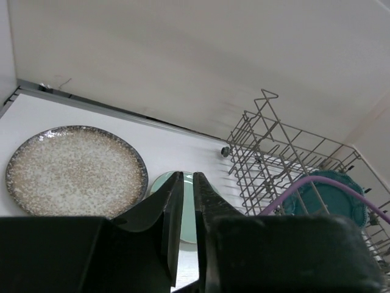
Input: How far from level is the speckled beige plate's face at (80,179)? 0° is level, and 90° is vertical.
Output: 2°
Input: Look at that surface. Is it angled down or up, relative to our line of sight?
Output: up
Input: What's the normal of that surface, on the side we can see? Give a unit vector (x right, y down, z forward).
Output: [0.41, -0.69, -0.59]
